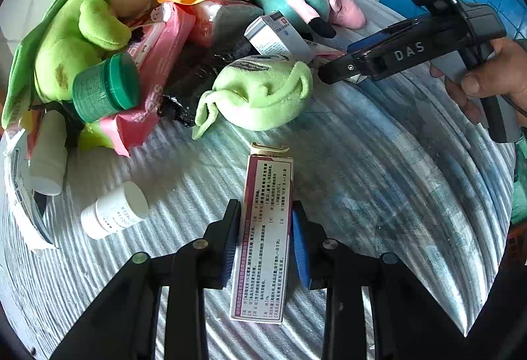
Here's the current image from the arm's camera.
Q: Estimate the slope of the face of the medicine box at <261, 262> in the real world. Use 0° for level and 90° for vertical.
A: 5°.
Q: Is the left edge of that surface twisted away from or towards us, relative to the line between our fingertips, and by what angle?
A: Towards by 2°.
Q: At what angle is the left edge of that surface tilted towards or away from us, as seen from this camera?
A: Towards by 2°.
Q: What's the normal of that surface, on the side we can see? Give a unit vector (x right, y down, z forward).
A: x=0.05, y=-0.29, z=-0.96
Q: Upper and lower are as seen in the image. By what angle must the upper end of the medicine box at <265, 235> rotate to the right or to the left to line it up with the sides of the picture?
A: Turn it left by 5°.
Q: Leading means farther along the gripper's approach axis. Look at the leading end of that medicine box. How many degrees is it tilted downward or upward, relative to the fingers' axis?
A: Up by 50°.
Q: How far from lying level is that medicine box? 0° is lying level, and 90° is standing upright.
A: 4°.
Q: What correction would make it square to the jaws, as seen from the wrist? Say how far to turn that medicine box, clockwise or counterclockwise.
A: Turn it CCW by 6°.
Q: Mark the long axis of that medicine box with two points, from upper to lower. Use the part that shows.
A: <272, 146> and <257, 322>
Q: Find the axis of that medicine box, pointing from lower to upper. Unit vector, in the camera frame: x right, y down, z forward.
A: x=0.09, y=-0.95, z=0.31
